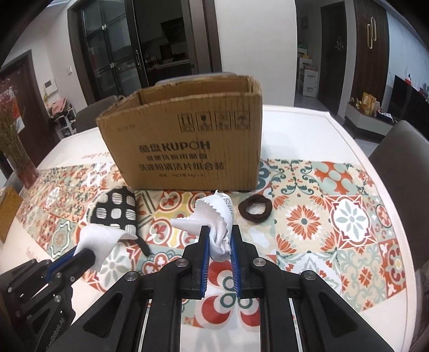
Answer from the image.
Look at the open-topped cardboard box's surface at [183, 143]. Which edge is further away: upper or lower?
Lower.

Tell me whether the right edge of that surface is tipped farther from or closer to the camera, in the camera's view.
Closer.

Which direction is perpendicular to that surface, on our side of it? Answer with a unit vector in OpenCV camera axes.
[-0.12, 0.69, -0.71]

